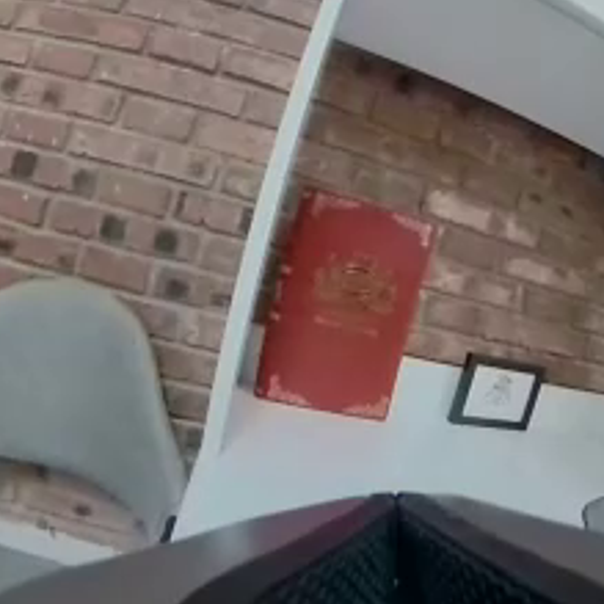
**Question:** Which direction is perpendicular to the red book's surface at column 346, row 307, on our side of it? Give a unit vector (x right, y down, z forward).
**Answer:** (0.05, 0.10, -0.99)

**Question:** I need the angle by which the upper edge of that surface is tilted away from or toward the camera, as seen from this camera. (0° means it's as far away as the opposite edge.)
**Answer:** 6 deg toward

